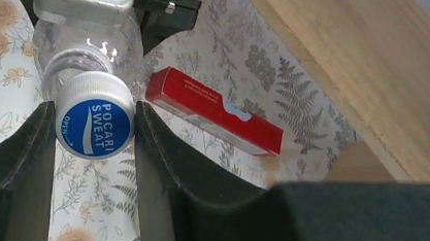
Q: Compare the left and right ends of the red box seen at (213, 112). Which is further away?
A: Right.
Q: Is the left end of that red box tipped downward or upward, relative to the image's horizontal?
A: Up.
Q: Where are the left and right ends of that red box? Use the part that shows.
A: (151, 77) and (280, 151)
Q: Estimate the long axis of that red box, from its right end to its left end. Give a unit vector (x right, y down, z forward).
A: x=-0.77, y=-0.44, z=-0.47
